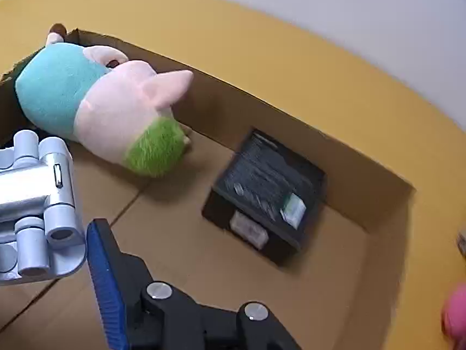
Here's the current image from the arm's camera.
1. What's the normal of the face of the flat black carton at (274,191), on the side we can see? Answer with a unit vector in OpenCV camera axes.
(0.29, -0.61, -0.74)
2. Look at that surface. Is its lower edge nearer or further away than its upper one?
Nearer.
